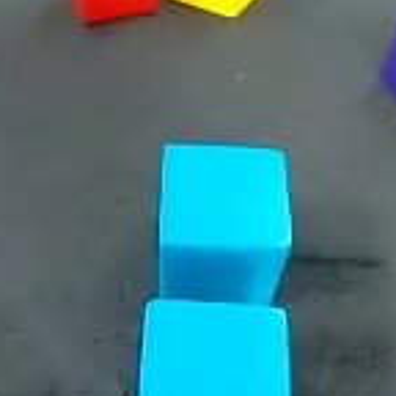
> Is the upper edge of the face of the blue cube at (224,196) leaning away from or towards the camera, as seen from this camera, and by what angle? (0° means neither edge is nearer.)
36 degrees away.
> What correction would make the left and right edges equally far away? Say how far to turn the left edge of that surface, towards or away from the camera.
Turn it 5 degrees away from the camera.
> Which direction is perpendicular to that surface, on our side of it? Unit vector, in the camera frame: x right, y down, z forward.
(0.04, -0.59, -0.81)
